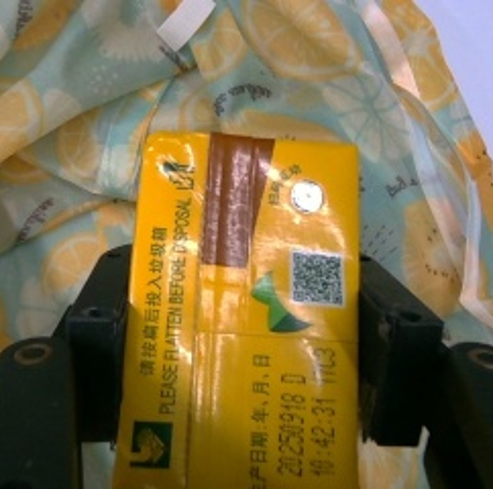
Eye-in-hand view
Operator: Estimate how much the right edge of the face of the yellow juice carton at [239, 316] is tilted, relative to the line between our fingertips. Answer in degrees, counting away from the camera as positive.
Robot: 2
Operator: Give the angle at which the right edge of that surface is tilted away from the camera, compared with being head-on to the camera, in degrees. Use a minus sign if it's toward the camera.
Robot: 9
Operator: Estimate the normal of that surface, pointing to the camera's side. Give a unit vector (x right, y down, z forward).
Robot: [0.17, -0.22, -0.96]
